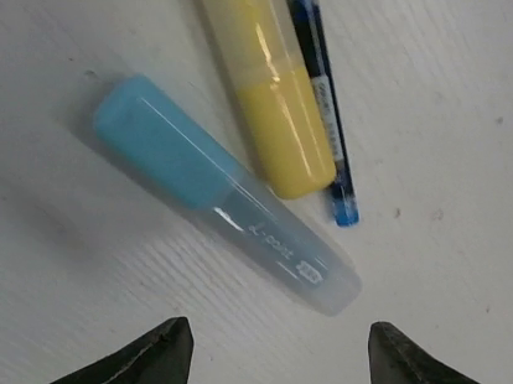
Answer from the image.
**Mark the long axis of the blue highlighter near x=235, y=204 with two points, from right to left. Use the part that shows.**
x=349, y=304 and x=109, y=94

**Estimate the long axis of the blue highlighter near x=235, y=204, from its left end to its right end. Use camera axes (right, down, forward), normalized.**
x=0.67, y=0.61, z=0.42

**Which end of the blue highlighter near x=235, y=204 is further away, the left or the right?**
right

